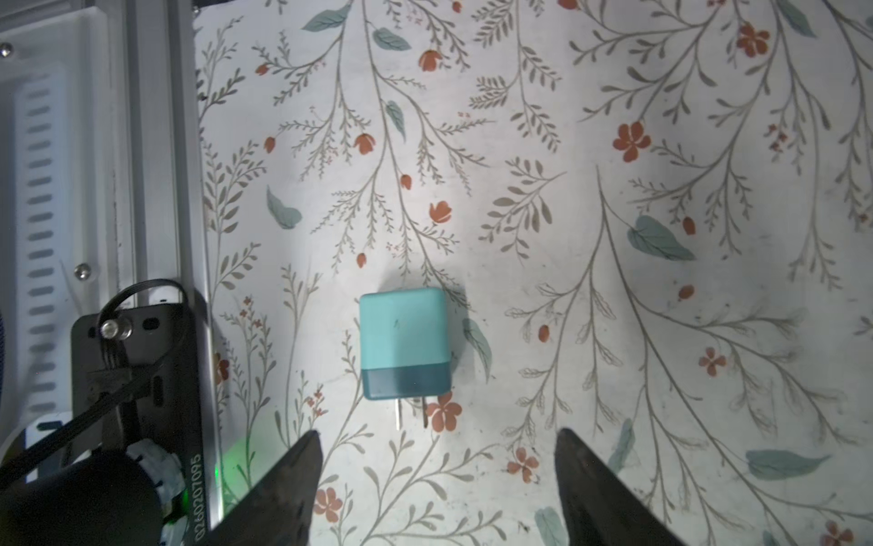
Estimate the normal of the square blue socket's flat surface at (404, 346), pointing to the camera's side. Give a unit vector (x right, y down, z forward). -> [-0.08, -0.10, -0.99]
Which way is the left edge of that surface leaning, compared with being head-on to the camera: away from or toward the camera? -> away from the camera
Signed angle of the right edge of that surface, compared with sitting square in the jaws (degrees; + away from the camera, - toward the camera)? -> -5
